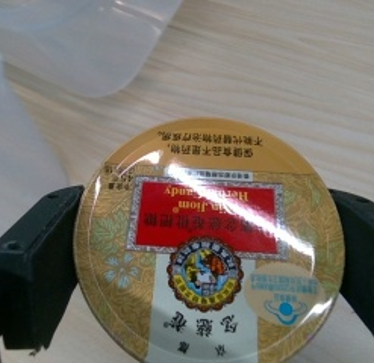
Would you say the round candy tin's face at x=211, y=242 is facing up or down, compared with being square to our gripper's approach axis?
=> up
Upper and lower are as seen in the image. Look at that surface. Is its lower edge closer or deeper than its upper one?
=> closer
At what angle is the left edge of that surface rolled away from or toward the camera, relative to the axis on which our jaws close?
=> away from the camera by 2 degrees
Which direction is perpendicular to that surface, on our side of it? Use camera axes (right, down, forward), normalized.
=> x=0.02, y=-0.37, z=-0.93
